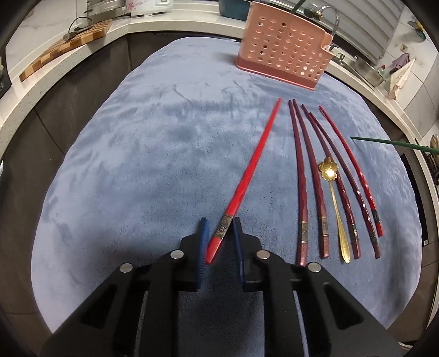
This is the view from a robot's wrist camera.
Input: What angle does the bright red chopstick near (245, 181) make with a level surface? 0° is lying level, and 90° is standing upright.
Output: 0 degrees
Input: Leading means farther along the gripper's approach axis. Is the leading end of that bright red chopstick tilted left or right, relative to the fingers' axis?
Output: Right
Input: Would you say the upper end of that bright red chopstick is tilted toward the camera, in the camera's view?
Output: No
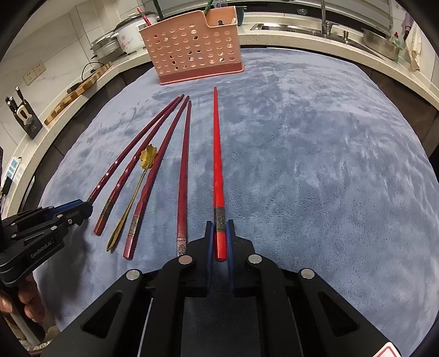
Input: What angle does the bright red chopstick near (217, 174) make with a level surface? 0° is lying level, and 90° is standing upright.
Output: 1 degree
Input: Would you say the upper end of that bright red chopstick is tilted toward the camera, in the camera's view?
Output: No
